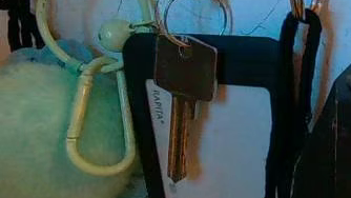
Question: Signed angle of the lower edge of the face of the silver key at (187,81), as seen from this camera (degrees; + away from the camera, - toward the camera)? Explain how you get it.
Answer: Normal (right, down, forward): x=-0.61, y=0.25, z=-0.76
Result: 15

